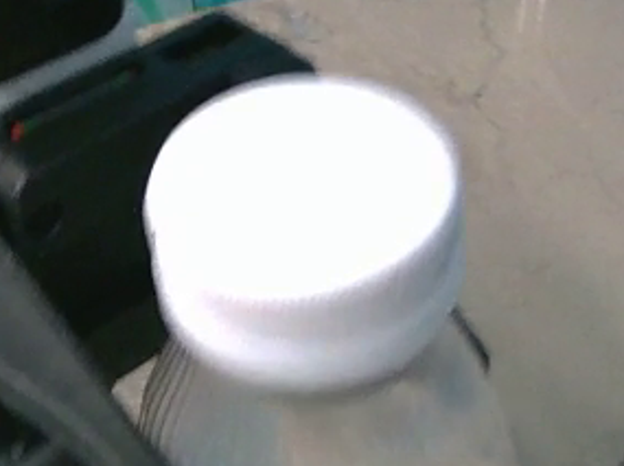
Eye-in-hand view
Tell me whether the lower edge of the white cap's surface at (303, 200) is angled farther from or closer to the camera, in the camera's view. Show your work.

Normal (right, down, forward): x=-0.05, y=-0.66, z=-0.75
Result: Closer to the camera.

